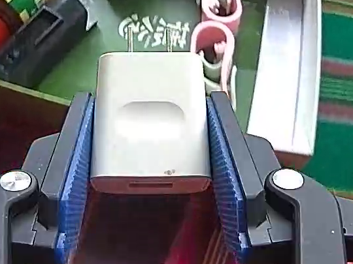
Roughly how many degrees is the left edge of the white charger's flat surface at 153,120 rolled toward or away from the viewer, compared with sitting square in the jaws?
Away from the viewer by 3 degrees.
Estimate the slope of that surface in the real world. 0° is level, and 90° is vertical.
5 degrees.
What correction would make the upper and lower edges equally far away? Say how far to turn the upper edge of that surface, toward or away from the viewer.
Turn it toward the viewer by 22 degrees.
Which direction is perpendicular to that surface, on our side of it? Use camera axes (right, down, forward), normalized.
[0.02, -0.35, -0.93]
